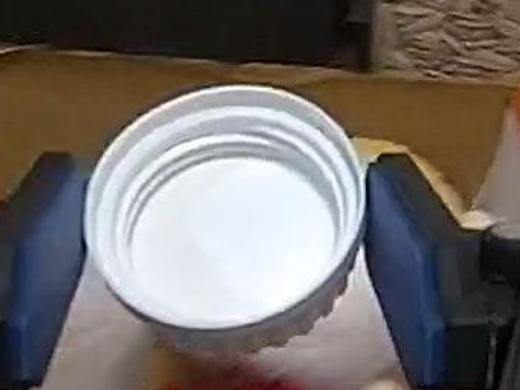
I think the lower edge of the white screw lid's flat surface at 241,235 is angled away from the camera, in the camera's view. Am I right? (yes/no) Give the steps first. Normal (right, down, forward): (-0.09, -0.50, -0.86)
Result: No.
